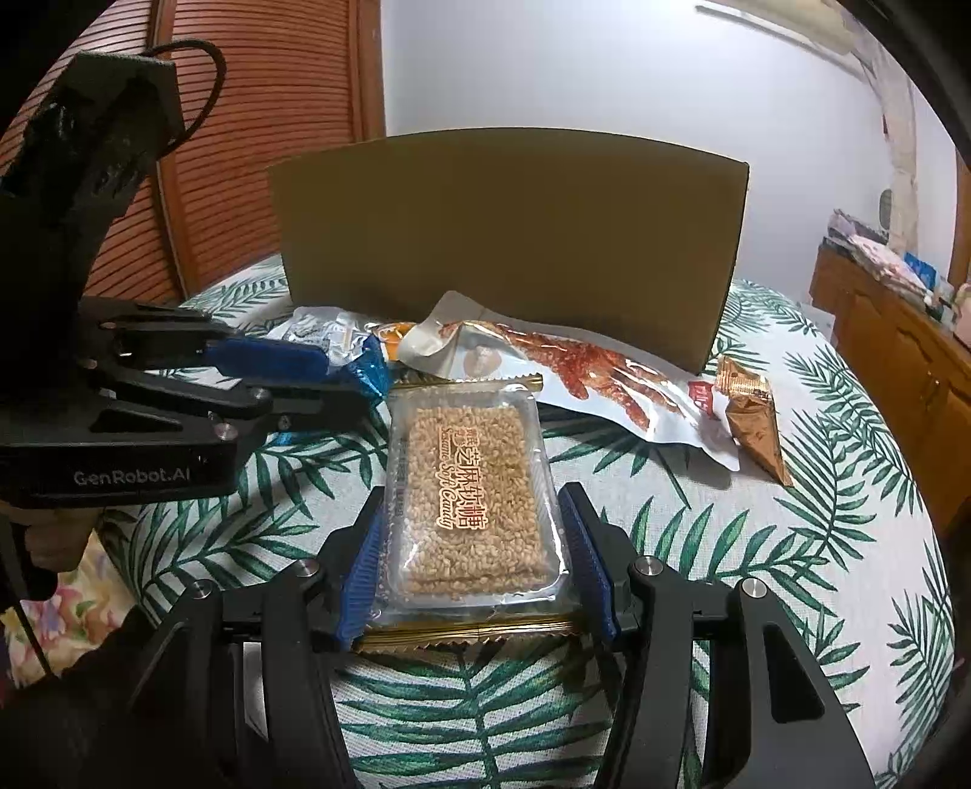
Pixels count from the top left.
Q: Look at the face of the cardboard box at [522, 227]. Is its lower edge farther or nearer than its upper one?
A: Farther.
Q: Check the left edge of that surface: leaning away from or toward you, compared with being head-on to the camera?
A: Away.
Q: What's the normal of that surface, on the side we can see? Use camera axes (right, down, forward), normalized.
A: x=-0.33, y=0.60, z=-0.73
